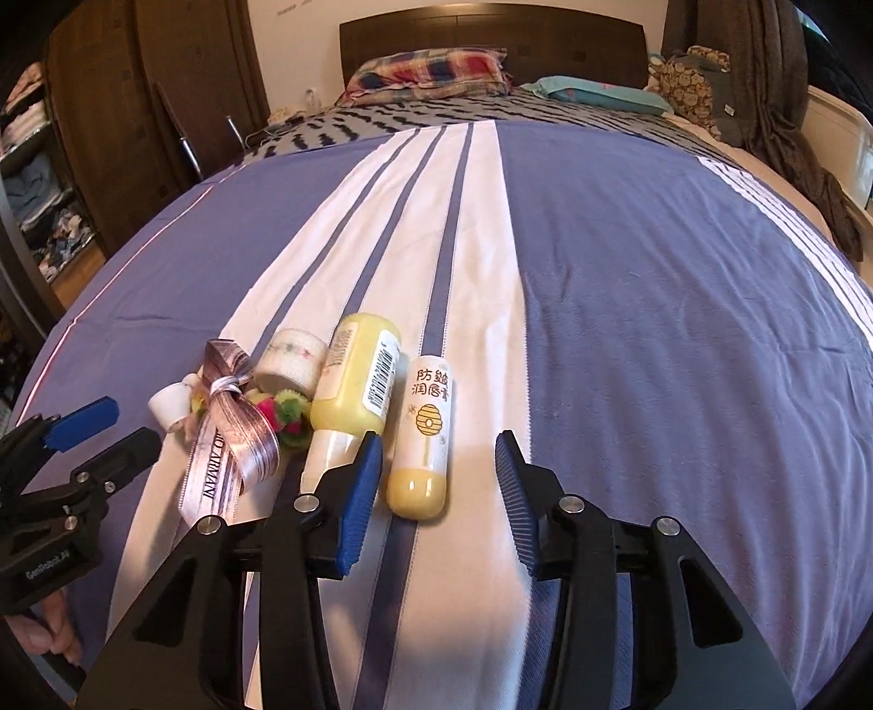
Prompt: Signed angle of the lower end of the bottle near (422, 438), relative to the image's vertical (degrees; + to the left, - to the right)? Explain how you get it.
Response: Ends: lower (412, 519); upper (432, 355)
Result: 7

